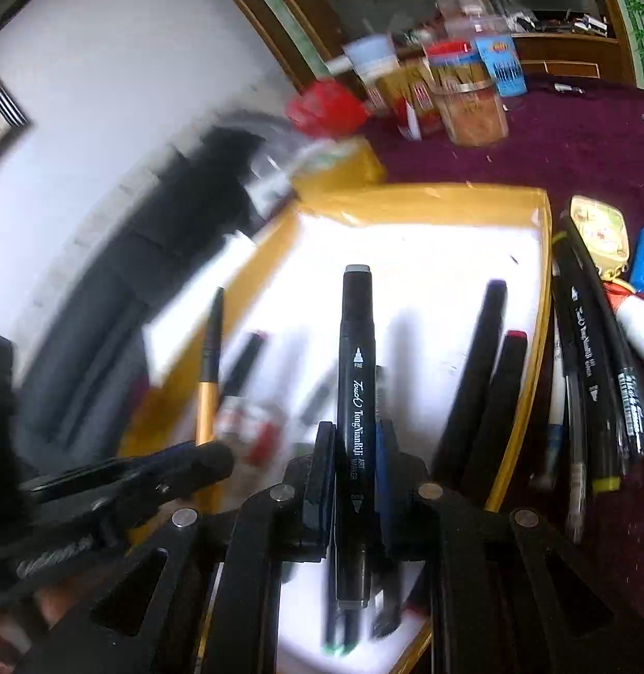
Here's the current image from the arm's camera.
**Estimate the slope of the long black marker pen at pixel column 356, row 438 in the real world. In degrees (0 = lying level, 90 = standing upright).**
10 degrees

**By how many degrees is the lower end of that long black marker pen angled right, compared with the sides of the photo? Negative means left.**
0

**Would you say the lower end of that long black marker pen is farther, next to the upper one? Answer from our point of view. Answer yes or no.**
No

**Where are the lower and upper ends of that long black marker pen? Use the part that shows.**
column 354, row 609 and column 356, row 264

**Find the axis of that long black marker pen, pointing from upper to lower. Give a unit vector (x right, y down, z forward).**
x=-0.05, y=0.90, z=-0.43

